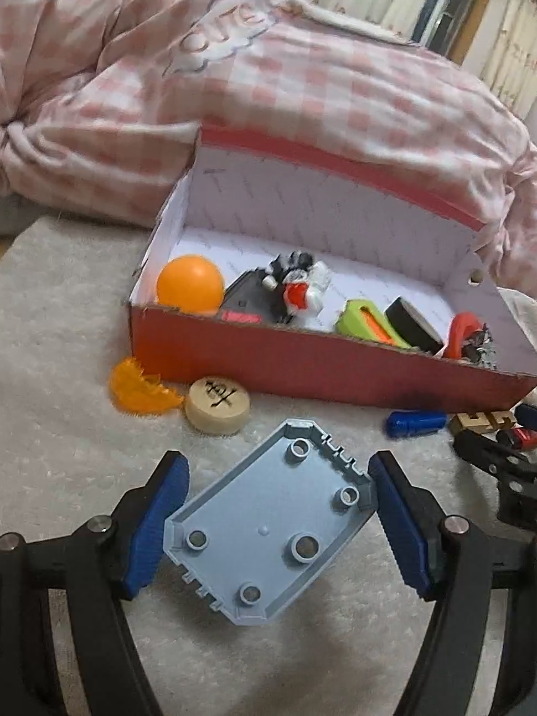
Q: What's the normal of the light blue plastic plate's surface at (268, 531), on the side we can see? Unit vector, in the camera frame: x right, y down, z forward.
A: (0.15, -0.61, -0.77)
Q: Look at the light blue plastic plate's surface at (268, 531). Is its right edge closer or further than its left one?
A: further
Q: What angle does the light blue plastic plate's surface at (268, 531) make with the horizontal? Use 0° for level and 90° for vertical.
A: 8°
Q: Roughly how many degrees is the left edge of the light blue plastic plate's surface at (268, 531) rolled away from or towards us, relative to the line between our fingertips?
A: towards by 9°
